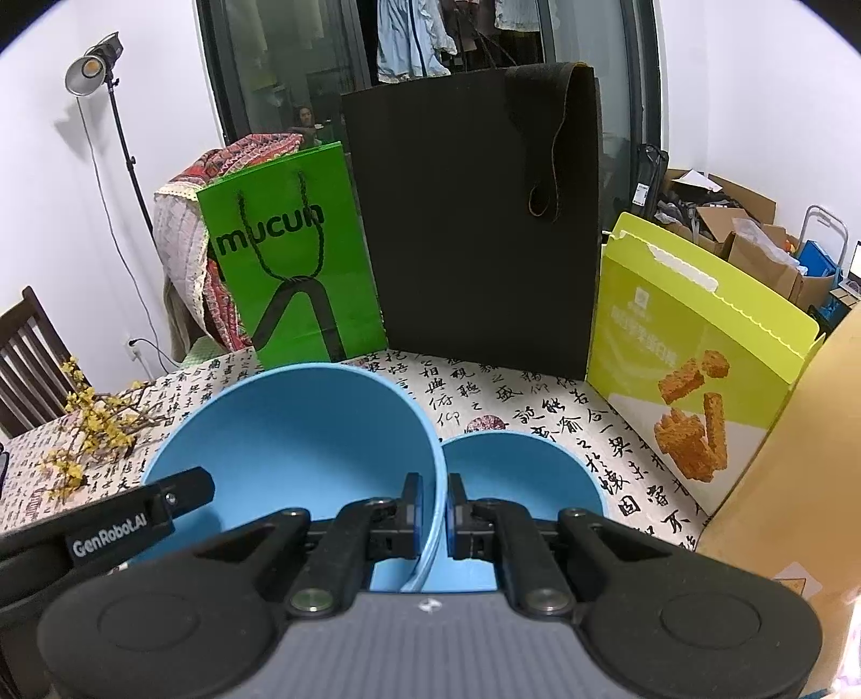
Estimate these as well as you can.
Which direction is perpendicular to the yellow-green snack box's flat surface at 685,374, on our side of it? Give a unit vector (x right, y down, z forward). [-0.94, 0.27, -0.22]
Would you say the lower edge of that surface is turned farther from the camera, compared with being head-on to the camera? yes
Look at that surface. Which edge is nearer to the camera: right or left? right
